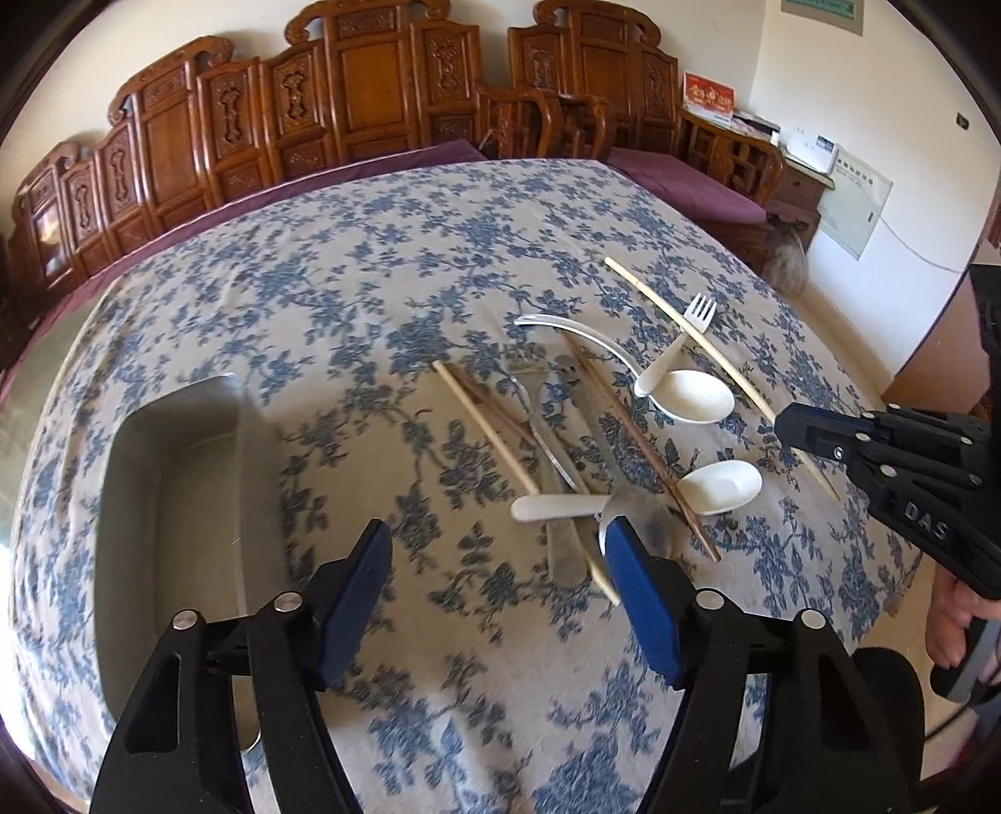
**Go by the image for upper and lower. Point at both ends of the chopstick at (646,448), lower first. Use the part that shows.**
(718,562) and (566,339)

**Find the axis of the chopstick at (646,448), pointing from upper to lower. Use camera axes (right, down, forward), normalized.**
(0.38, 0.72, -0.58)

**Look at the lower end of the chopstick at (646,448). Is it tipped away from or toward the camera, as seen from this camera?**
toward

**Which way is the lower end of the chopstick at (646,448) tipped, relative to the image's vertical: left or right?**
right

